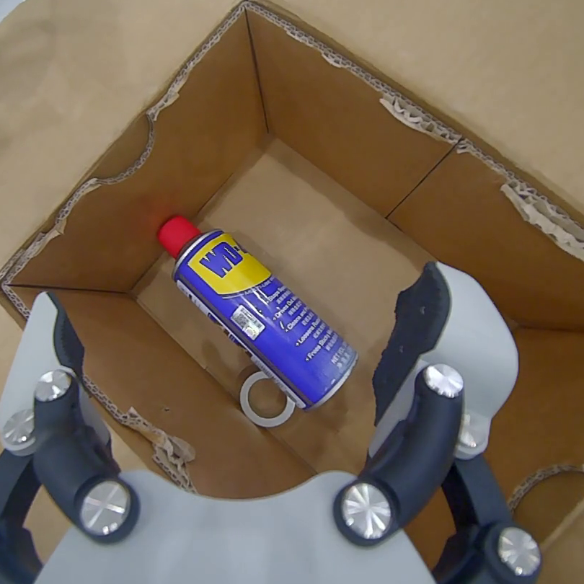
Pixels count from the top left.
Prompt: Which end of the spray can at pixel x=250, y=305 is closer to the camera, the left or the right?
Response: Right

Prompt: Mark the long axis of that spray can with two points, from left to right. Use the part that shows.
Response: x=165, y=223 and x=338, y=389

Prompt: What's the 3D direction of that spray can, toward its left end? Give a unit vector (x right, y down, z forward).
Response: [-0.73, -0.68, 0.08]

